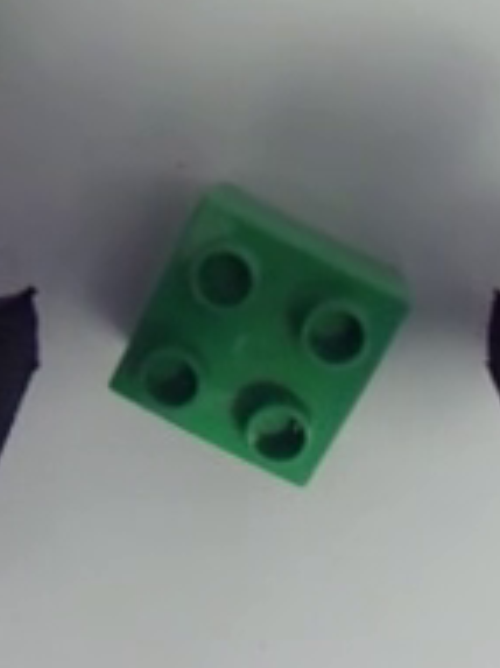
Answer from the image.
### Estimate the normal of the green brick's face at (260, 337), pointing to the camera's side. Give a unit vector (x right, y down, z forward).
(-0.11, 0.21, -0.97)

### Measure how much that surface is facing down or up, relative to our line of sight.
12 degrees down.

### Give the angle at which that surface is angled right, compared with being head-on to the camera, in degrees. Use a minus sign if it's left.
-6

